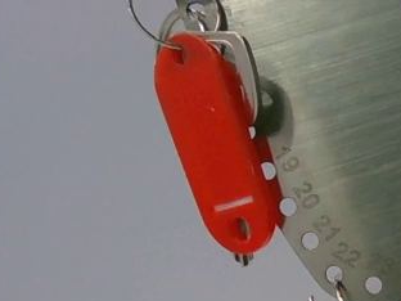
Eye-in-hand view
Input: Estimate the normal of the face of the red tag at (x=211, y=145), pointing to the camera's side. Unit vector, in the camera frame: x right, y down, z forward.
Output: (-0.50, 0.09, -0.86)
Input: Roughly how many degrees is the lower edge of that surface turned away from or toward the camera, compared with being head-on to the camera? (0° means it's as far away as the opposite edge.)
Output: Away from the camera by 5°
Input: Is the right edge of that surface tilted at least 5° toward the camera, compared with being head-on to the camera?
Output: Yep
